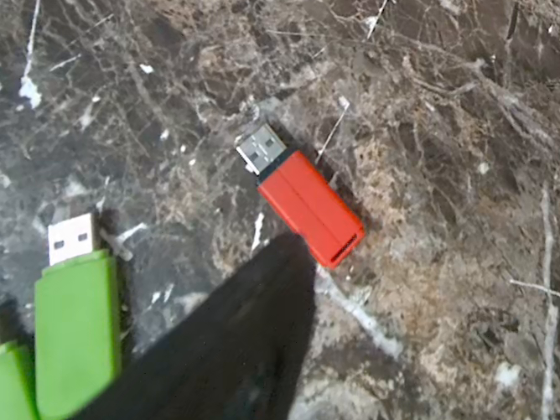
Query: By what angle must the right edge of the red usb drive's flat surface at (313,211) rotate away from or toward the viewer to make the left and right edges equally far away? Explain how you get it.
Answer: Normal (right, down, forward): [-0.10, 0.00, -1.00]
Result: Turn it 3 degrees away from the viewer
